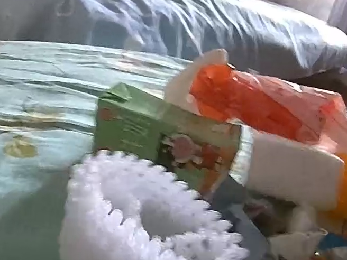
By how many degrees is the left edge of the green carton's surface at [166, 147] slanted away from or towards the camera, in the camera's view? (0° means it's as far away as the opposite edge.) 18 degrees away
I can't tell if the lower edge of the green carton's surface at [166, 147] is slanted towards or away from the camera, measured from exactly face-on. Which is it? away
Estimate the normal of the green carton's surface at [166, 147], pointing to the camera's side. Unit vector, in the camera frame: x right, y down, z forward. x=-0.26, y=0.37, z=-0.89
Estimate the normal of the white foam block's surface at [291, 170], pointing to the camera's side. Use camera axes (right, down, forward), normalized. x=-0.18, y=-0.23, z=-0.96
